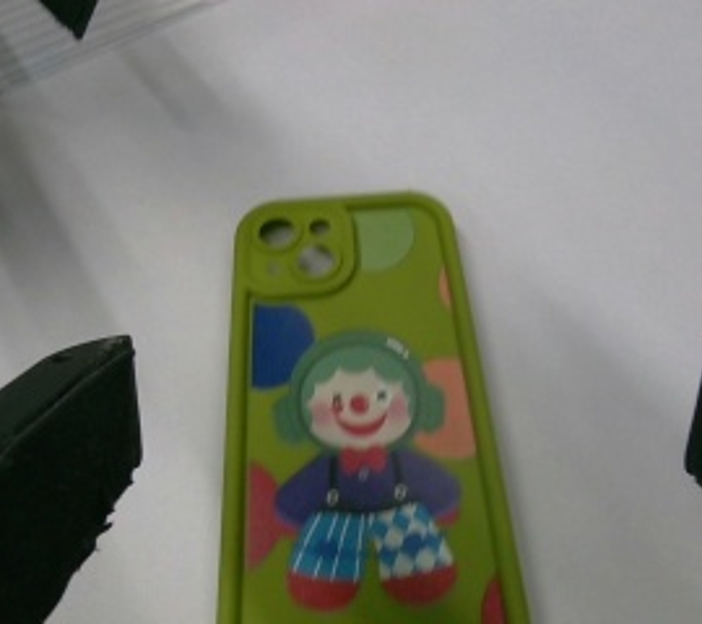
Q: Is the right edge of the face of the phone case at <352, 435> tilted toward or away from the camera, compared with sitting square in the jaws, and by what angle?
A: toward by 2°
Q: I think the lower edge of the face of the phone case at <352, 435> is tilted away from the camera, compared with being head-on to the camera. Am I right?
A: no
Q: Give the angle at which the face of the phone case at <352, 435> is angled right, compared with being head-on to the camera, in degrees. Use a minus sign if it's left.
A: -2
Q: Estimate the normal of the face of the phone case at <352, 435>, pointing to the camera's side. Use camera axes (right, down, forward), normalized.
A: x=-0.04, y=-0.49, z=-0.87
